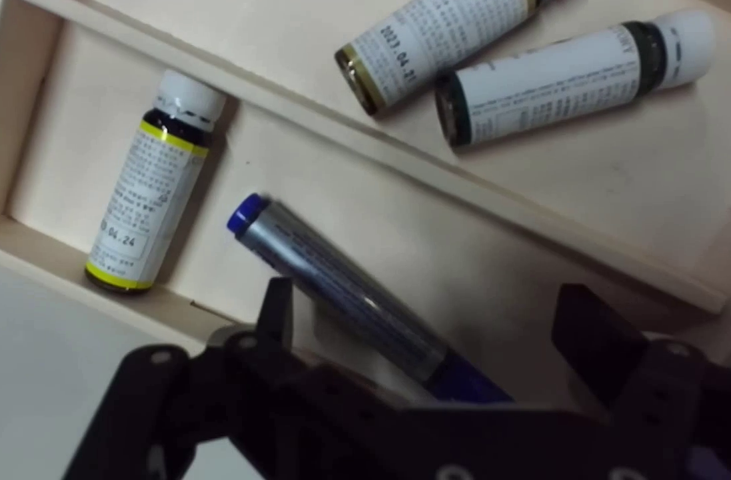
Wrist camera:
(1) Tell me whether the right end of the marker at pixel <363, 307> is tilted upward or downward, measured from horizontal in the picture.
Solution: Down
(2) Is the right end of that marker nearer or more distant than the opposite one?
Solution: More distant
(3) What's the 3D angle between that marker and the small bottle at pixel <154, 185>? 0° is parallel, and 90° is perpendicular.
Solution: 75 deg
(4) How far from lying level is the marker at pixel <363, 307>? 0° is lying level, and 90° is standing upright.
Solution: 1 deg
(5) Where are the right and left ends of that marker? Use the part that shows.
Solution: <498, 418> and <239, 206>
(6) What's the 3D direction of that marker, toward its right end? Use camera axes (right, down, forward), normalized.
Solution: [0.77, 0.64, 0.08]
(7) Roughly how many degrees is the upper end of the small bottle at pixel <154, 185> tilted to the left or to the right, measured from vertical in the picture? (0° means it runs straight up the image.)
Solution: 22 deg right
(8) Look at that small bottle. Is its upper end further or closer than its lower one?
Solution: Closer
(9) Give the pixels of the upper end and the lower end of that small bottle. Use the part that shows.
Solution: <196, 81> and <112, 290>
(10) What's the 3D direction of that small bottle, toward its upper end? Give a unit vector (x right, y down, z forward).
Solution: [0.43, -0.90, -0.11]
